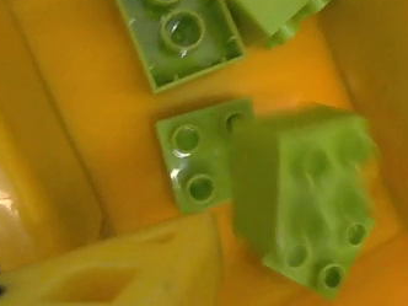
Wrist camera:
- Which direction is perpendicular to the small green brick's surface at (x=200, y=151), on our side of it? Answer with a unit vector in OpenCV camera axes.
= x=0.15, y=0.06, z=-0.99
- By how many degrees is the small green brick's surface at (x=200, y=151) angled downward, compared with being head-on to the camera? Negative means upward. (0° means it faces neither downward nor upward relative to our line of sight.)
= 3
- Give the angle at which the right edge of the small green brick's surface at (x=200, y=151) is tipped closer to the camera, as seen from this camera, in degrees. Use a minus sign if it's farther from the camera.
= -8
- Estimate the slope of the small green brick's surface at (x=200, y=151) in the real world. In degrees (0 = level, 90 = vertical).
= 2°
